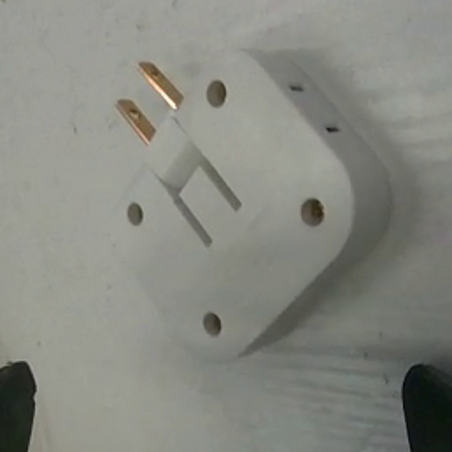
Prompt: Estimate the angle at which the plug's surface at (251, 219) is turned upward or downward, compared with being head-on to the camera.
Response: 7 deg down.

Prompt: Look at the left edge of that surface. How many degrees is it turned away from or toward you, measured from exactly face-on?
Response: 38 deg away.

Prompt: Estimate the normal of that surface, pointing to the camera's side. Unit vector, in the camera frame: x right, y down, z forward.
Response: (-0.64, 0.10, -0.76)

